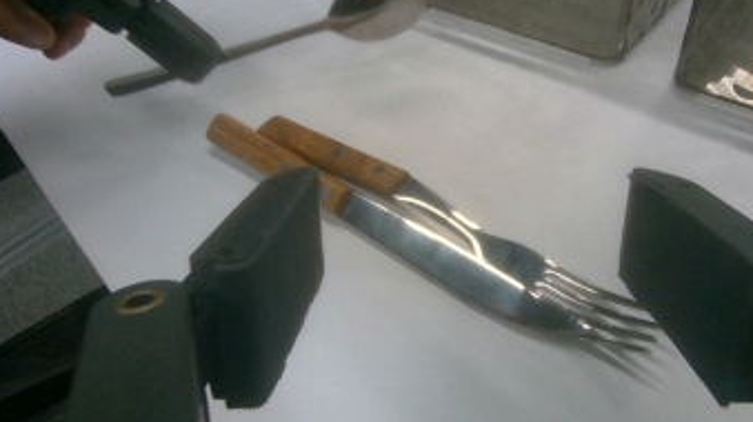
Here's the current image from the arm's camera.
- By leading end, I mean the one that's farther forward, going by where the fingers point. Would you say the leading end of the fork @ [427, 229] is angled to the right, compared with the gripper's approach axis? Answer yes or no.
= No.
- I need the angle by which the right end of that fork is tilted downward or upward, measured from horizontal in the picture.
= Down by 31 degrees.
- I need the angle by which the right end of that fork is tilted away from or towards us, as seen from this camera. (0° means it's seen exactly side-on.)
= Towards by 28 degrees.
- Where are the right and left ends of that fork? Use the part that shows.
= [644, 361] and [225, 105]
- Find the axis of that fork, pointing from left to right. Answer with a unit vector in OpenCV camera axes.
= (0.74, 0.47, -0.48)
